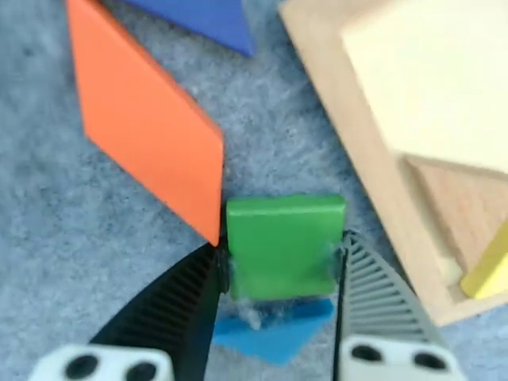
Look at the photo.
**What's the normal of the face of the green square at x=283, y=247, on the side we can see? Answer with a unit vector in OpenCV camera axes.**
(0.03, 0.50, -0.86)

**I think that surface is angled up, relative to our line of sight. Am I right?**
No.

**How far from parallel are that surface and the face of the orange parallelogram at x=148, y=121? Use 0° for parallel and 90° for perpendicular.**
2°.

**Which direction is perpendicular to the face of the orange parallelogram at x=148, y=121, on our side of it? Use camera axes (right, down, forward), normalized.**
(0.00, 0.50, -0.87)

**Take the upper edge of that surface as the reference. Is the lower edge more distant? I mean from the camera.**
Yes.

